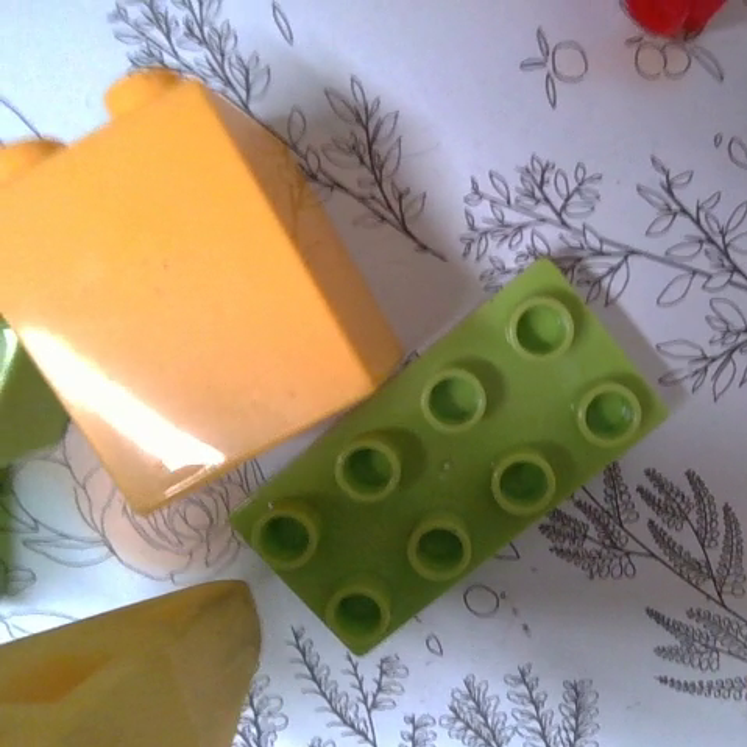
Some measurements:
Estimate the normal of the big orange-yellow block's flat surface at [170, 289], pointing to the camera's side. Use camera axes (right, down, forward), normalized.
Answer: (-0.14, 0.16, -0.98)
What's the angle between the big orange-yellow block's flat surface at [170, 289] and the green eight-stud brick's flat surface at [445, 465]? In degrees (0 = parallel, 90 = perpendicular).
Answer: 3°
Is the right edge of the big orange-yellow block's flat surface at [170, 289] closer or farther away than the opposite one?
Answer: closer
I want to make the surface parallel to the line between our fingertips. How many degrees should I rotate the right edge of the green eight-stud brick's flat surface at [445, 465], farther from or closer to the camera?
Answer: turn it closer to the camera by 3°
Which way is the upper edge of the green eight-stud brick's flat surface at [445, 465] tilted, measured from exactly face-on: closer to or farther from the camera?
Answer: closer
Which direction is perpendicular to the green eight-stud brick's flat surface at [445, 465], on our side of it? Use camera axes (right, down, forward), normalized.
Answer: (-0.16, 0.11, -0.98)
